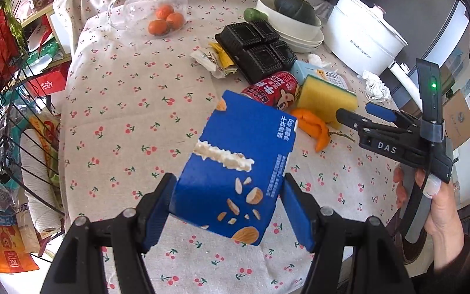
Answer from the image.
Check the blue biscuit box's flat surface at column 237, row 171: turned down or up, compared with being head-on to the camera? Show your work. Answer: Normal (right, down, forward): x=0.09, y=-0.29, z=-0.95
Result: Up.
